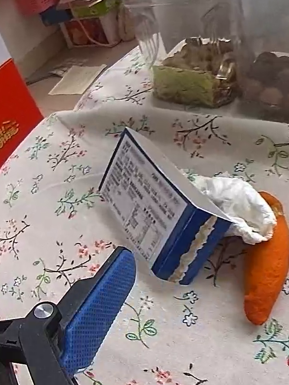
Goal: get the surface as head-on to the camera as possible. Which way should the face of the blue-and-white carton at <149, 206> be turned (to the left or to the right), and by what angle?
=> turn it 50° right
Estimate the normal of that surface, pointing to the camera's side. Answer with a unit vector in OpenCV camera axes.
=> (-0.78, -0.03, -0.63)
